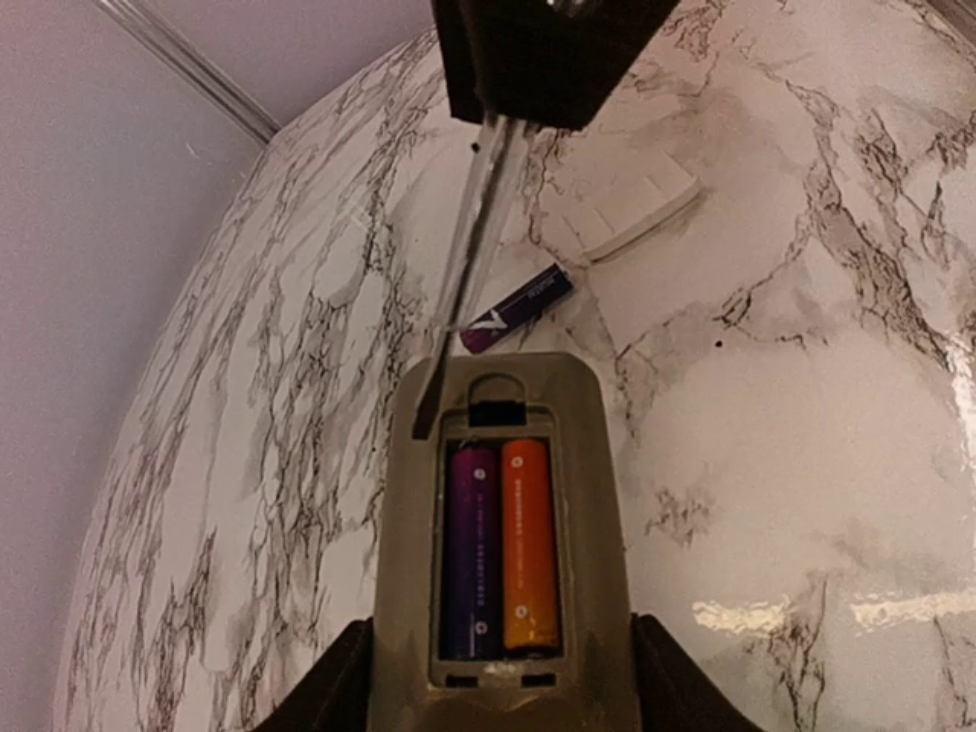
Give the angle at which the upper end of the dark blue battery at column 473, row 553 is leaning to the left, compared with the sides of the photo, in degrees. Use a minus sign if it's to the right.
-1
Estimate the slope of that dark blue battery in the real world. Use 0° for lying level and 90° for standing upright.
4 degrees.
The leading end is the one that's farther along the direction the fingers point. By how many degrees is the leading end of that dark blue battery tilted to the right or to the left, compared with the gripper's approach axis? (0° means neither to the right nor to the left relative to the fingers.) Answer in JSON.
{"direction": "none", "degrees": 0}
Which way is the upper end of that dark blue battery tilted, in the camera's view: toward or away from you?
Away.
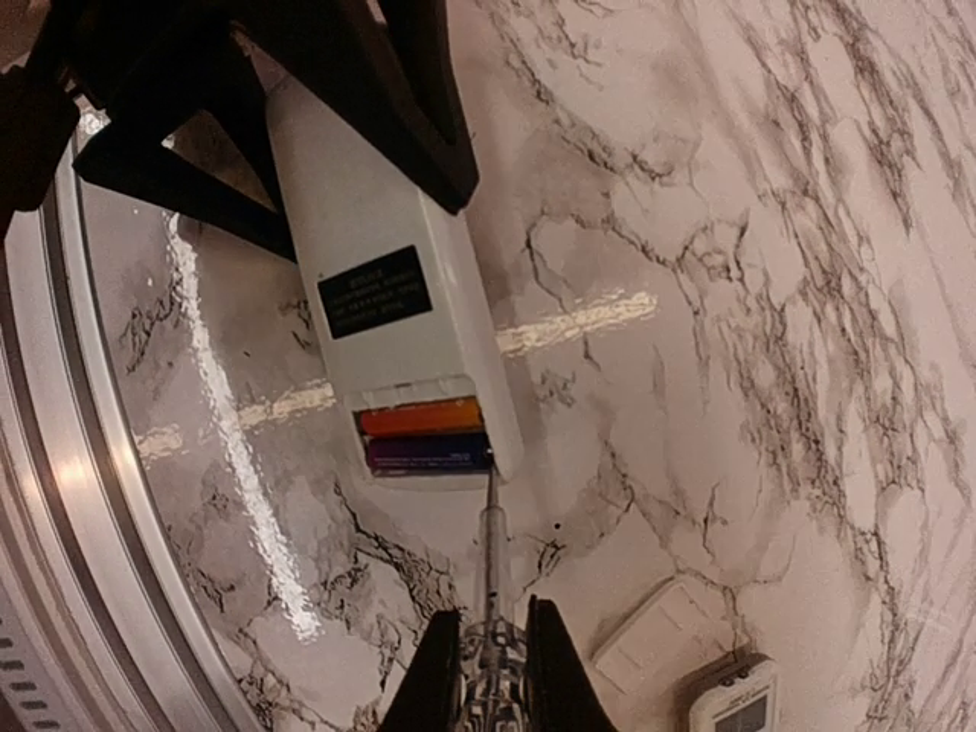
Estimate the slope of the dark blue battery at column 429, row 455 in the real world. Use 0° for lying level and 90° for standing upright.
41 degrees.
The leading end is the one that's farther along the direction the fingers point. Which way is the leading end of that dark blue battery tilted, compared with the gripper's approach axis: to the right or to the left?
Left.
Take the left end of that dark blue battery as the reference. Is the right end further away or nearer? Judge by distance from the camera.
Nearer.
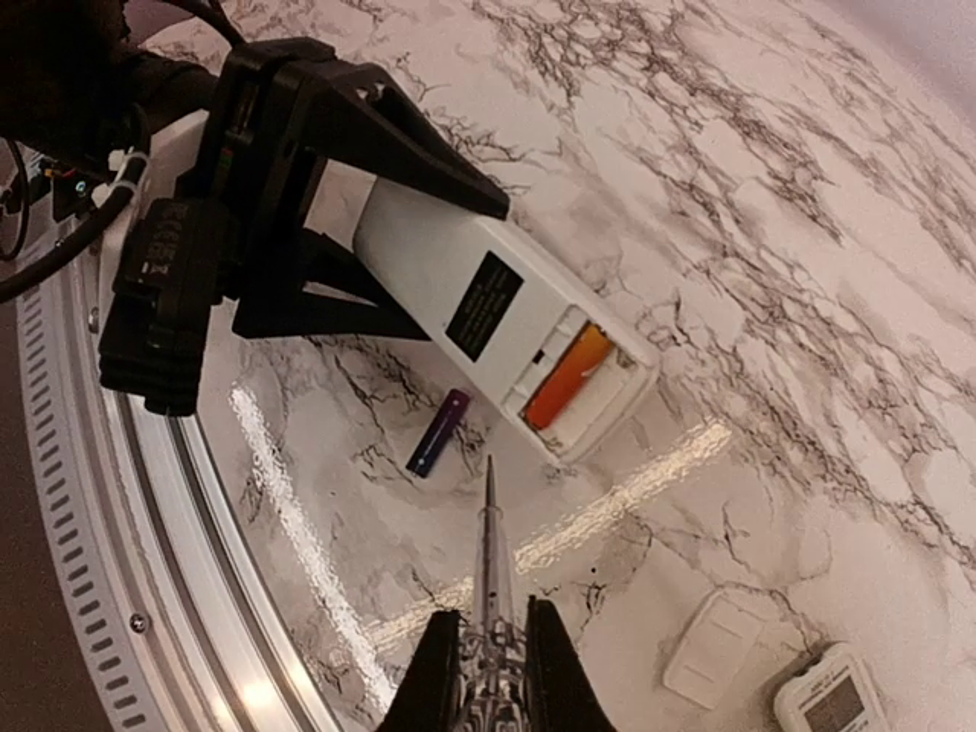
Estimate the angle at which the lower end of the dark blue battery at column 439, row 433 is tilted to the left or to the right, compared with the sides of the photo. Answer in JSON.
{"direction": "left", "degrees": 30}
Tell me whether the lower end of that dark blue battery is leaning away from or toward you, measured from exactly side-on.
Toward.
